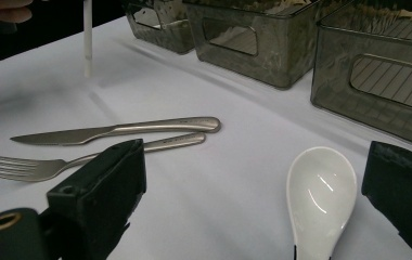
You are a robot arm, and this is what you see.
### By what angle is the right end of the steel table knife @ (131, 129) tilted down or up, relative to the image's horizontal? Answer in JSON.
{"direction": "up", "degrees": 6}

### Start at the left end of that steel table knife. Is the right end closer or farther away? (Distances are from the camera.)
closer

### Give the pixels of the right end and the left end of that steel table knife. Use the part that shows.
(220, 119) and (11, 143)

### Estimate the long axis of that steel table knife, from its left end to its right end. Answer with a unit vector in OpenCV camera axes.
x=0.97, y=-0.11, z=-0.20

